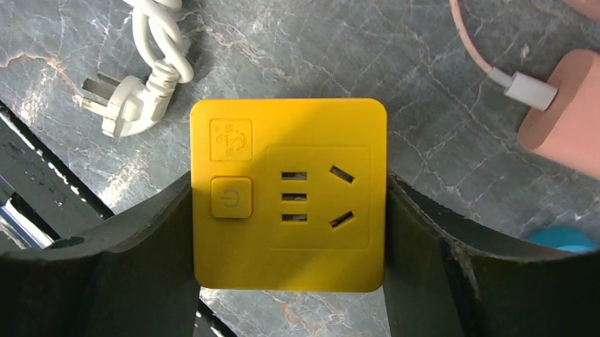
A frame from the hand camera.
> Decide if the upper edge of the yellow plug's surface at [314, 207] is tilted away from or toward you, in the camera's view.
Toward me
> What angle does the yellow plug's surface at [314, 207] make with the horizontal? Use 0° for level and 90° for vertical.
15 degrees
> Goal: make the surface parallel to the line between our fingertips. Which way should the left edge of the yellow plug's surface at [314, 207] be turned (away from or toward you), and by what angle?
Turn it 3 degrees toward me
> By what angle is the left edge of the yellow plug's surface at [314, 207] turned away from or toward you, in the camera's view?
1 degree away from me
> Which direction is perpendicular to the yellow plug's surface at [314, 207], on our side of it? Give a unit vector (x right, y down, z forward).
[-0.05, 0.18, -0.98]
